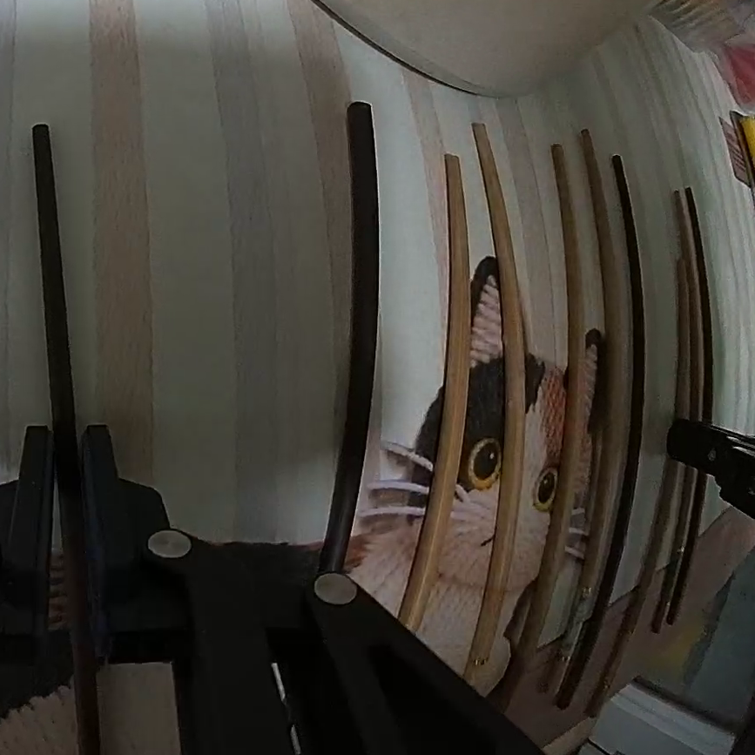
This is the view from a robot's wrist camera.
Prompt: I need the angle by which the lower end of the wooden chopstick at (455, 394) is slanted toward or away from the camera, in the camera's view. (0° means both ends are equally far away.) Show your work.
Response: Ends: lower (408, 629); upper (451, 154)
Axis, upper to lower (right, down, forward): (-0.08, 1.00, -0.05)
Result: 2 deg toward the camera.

